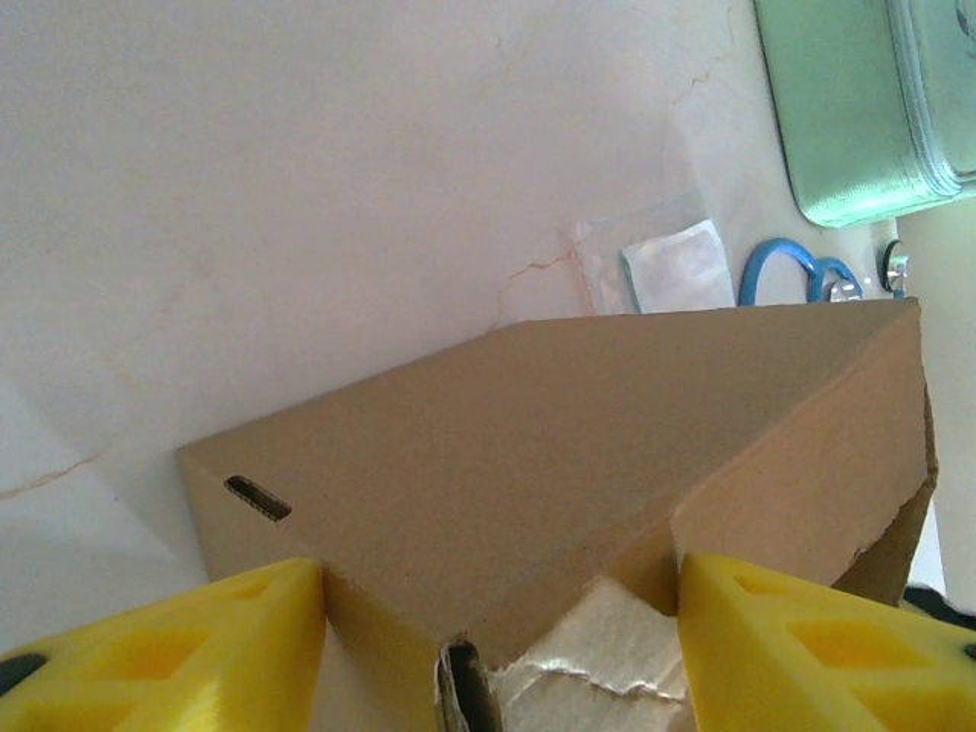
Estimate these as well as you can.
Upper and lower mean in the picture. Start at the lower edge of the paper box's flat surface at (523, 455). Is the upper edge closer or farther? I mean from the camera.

farther

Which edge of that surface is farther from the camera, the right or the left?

left

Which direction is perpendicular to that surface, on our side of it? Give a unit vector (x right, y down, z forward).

x=-0.22, y=-0.95, z=-0.24

